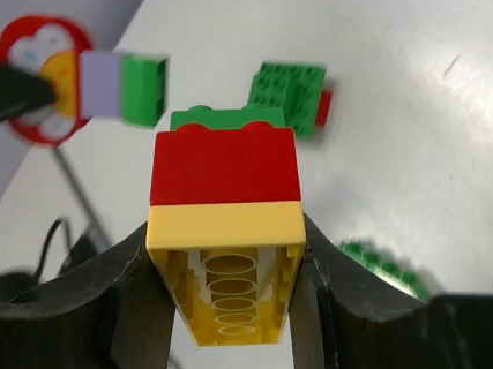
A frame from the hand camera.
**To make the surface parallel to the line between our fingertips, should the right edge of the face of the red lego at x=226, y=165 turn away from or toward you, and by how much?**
0 degrees

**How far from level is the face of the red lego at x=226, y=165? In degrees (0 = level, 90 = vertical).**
43 degrees

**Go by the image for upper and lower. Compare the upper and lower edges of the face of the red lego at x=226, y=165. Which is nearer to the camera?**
lower

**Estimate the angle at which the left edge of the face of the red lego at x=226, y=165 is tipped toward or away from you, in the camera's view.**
away by 3 degrees

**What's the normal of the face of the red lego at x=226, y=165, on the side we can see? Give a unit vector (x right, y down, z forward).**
(-0.02, -0.54, -0.84)

